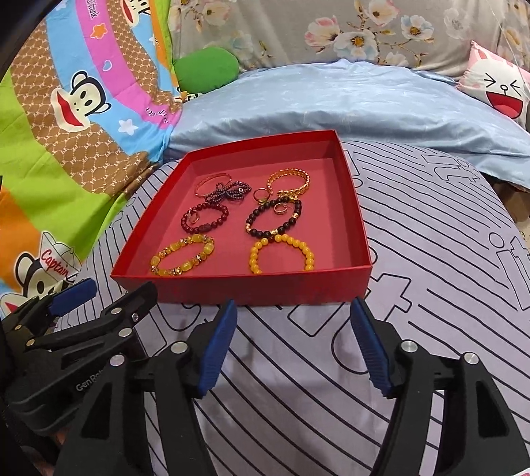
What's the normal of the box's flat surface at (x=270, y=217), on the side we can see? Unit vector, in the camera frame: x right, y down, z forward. [-0.23, -0.66, -0.72]
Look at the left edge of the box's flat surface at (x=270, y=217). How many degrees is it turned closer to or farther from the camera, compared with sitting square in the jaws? Farther from the camera by 8 degrees
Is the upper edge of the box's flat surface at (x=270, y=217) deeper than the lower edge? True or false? True
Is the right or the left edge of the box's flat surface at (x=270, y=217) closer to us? The right edge
